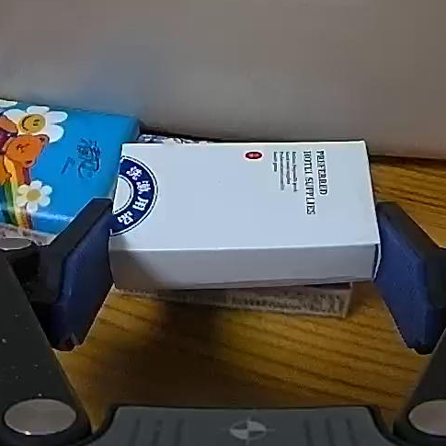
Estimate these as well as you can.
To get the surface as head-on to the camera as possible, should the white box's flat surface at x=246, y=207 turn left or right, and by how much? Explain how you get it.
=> Normal (right, down, forward): (-0.04, -0.57, -0.82)
Result: Turn it 1° right.
